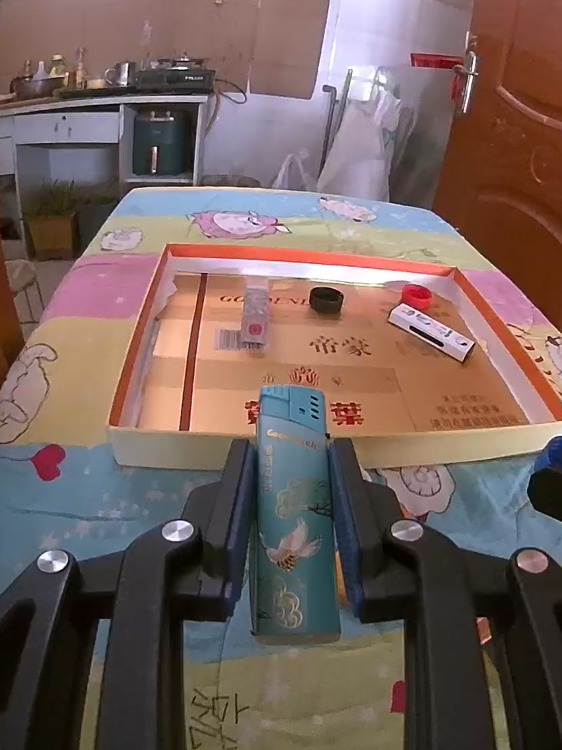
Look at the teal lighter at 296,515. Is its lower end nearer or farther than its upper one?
Nearer
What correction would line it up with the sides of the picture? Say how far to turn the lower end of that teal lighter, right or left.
Turn it left by 1 degree
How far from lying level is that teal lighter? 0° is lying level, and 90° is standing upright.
13 degrees
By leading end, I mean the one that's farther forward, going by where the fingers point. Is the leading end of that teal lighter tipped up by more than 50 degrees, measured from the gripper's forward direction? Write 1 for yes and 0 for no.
0
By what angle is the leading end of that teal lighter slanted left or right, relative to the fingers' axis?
0 degrees
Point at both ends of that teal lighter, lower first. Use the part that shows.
297,644 and 294,384
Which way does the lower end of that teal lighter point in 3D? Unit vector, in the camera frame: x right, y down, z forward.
(-0.01, 0.81, -0.58)
